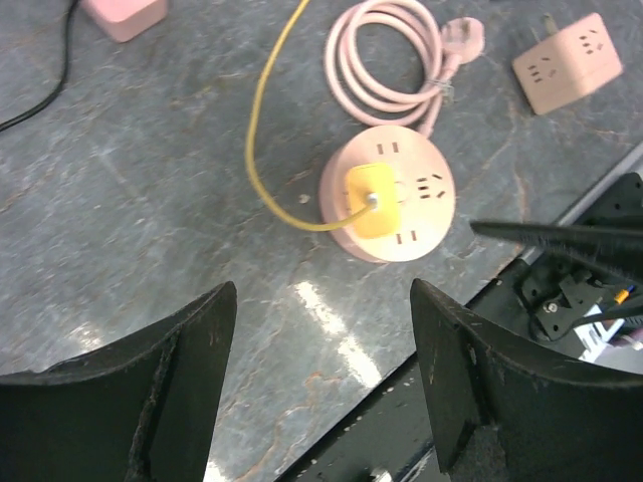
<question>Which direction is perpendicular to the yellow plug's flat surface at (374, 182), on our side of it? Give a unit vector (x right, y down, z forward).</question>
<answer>[-0.06, 0.10, -0.99]</answer>
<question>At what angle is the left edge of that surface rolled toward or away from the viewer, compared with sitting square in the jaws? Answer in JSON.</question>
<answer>{"direction": "away", "degrees": 2}</answer>
